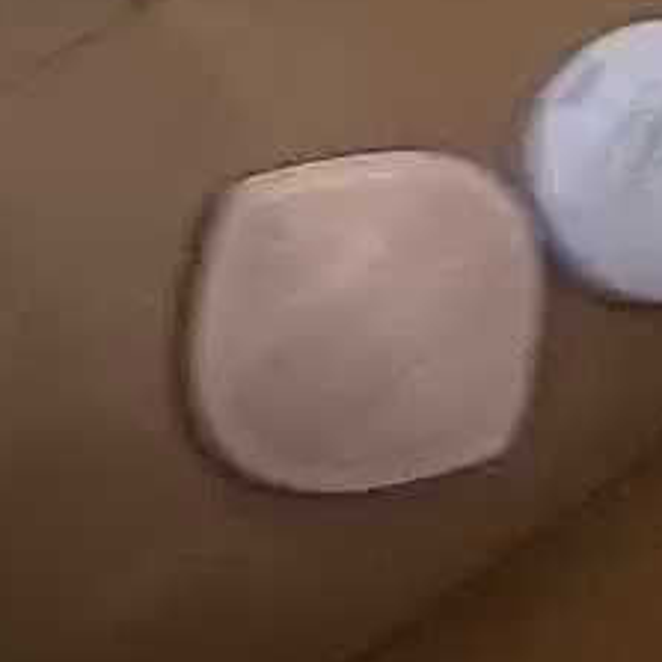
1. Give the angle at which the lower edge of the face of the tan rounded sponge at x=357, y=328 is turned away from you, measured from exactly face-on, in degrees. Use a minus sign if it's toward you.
-2
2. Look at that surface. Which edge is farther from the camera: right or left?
the right edge
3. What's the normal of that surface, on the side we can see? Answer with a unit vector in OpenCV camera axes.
[0.23, -0.04, -0.97]
